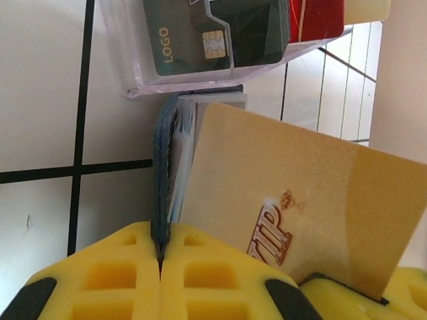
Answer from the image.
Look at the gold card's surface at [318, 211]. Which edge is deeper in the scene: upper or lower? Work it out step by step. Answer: Normal (right, down, forward): x=-0.33, y=0.16, z=-0.93
Result: The lower edge
